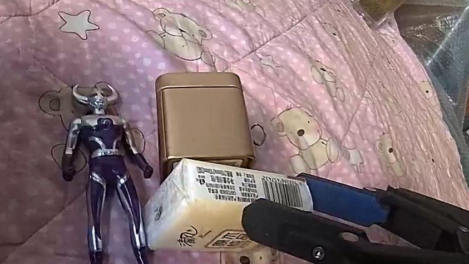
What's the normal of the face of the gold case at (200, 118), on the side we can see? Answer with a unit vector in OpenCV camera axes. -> (0.20, -0.49, -0.85)
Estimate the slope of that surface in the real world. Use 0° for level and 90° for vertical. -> 22°
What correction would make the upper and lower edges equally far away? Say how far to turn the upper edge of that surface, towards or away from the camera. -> turn it 32° towards the camera
